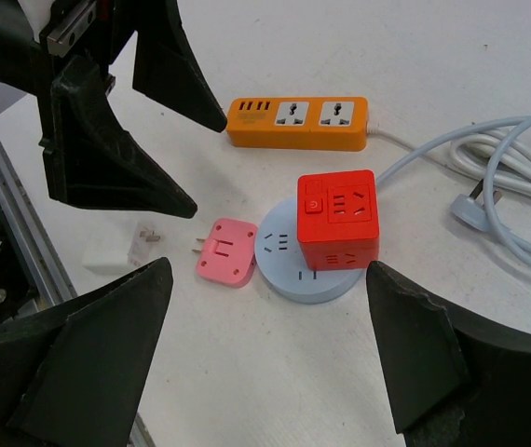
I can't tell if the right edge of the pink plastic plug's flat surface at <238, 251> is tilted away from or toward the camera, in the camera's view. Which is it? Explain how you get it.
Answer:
Normal (right, down, forward): [-0.27, -0.46, -0.85]
Result: toward
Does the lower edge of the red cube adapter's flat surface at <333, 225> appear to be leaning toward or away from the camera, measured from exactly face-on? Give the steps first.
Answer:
Normal (right, down, forward): [-0.26, -0.46, -0.85]
Result: toward
